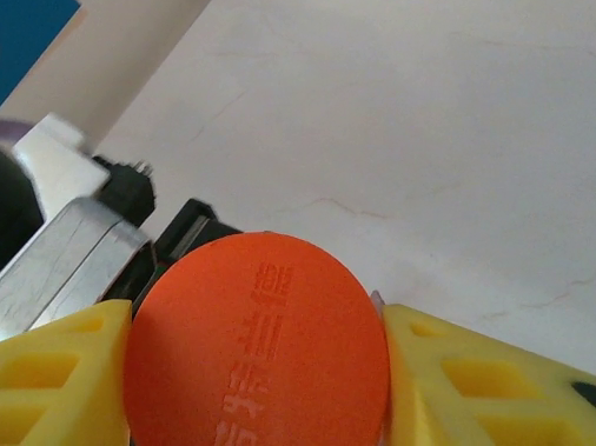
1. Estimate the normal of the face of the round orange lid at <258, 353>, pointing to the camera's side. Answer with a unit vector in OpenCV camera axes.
x=0.08, y=-0.41, z=-0.91
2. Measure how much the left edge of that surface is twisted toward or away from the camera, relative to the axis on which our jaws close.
0 deg
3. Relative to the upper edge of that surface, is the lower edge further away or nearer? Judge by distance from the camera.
nearer
